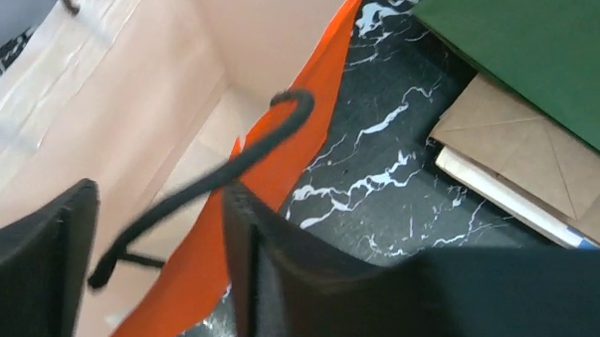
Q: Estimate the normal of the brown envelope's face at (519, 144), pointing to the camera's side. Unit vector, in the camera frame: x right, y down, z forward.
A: [-0.10, -0.23, -0.97]
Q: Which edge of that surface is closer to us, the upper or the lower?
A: lower
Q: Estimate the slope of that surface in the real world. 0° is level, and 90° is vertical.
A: 8°
